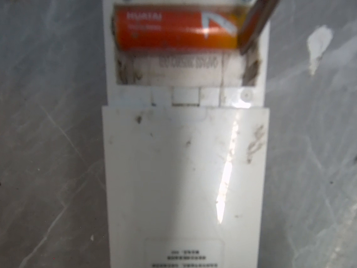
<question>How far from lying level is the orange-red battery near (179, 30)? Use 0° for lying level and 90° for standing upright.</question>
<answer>18 degrees</answer>
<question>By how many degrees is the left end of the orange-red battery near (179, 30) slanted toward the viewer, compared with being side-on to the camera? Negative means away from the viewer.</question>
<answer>0</answer>
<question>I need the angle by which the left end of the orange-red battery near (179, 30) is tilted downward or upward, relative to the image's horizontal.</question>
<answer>2 degrees up</answer>
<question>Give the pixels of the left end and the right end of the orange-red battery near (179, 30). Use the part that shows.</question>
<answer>(112, 28) and (244, 32)</answer>
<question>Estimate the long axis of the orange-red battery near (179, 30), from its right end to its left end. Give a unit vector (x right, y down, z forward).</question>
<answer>(-1.00, -0.01, 0.00)</answer>
